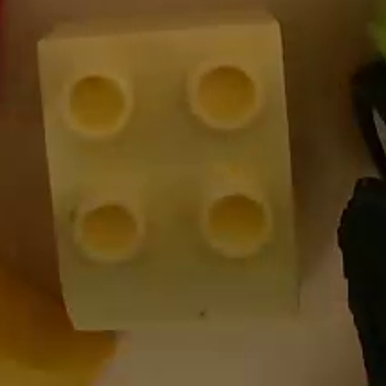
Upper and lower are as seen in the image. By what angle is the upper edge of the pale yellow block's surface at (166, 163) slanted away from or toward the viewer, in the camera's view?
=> 18 degrees toward the viewer.
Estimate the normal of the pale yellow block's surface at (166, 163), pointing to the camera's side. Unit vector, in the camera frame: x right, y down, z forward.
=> x=0.01, y=0.34, z=-0.94
